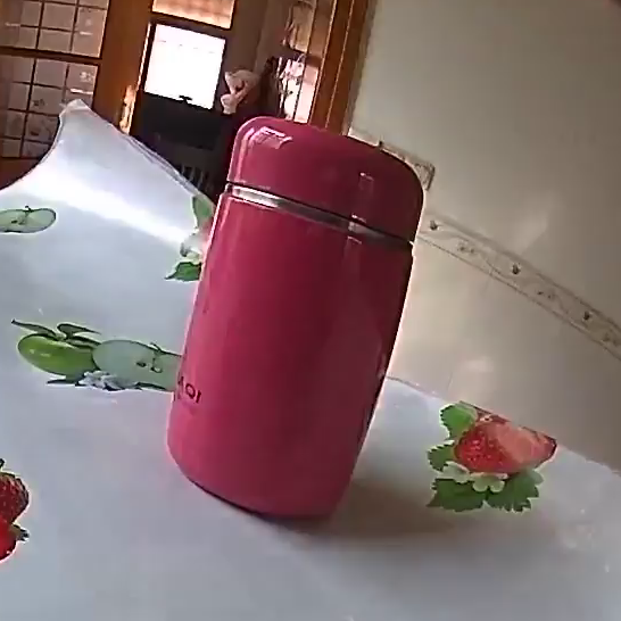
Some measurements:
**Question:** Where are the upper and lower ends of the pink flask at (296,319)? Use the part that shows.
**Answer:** (330,131) and (248,509)

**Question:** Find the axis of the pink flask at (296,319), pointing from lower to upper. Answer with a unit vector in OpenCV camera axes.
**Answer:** [0.26, -0.96, -0.09]

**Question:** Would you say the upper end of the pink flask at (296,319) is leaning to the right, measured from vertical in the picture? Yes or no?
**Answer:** Yes

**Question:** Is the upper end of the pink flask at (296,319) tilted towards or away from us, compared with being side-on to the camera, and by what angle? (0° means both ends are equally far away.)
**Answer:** Towards us by 7 deg

